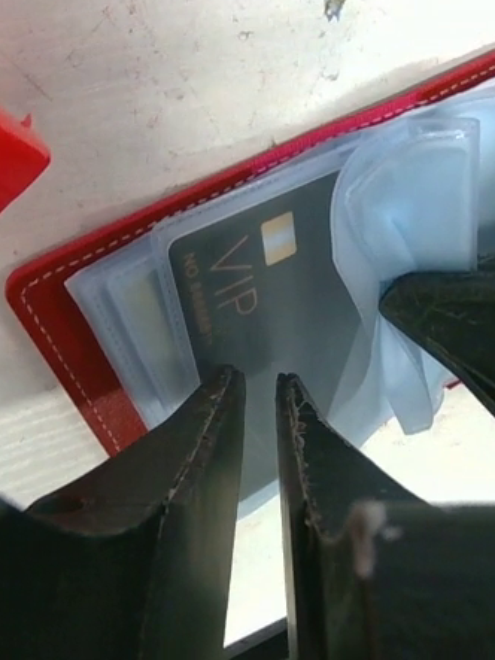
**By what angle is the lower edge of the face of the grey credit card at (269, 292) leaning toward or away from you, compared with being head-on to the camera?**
away by 32 degrees

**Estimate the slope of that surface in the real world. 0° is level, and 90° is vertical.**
1 degree

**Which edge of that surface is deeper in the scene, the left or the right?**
right

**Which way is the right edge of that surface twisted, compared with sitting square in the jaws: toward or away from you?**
away

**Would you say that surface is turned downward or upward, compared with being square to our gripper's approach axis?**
up

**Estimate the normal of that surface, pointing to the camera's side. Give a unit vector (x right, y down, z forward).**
[0.41, 0.52, -0.75]

